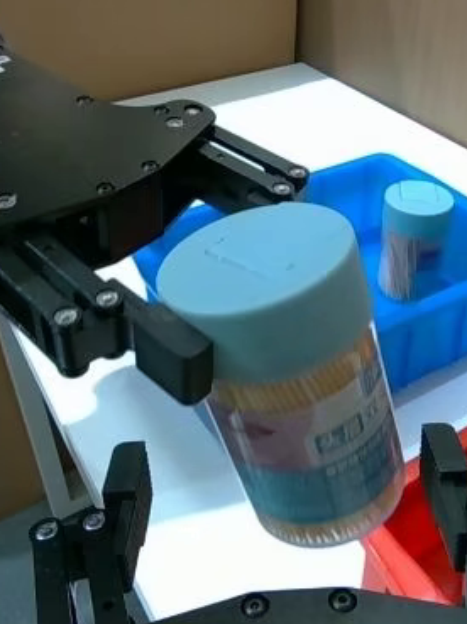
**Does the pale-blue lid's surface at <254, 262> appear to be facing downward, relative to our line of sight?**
No.

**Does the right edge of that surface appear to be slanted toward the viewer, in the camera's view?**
Yes.

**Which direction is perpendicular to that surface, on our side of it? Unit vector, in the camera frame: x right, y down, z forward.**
x=-0.27, y=-0.77, z=-0.58

